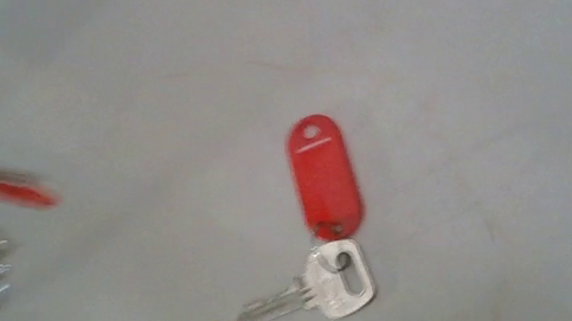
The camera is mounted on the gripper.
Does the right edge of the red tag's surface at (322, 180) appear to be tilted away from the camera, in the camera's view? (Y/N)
N
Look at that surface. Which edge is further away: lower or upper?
Upper.
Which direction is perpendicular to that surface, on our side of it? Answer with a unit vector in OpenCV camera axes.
x=-0.44, y=-0.28, z=-0.85
